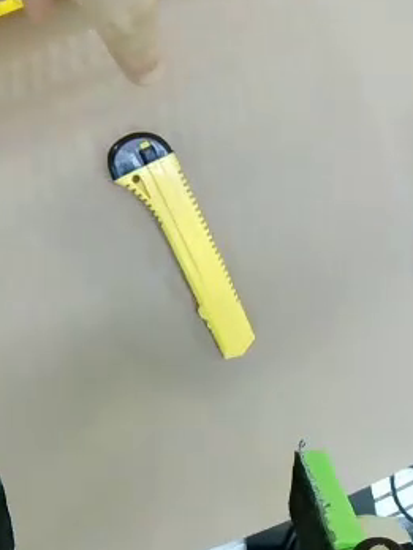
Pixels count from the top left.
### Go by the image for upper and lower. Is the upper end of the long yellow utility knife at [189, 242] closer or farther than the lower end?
Closer

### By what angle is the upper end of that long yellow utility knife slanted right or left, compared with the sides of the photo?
27 deg left

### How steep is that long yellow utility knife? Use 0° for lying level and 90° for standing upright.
3 deg

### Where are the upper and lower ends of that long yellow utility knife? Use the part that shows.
[132, 133] and [243, 353]

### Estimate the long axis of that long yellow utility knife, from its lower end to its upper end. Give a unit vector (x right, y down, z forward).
(-0.43, -0.87, -0.24)

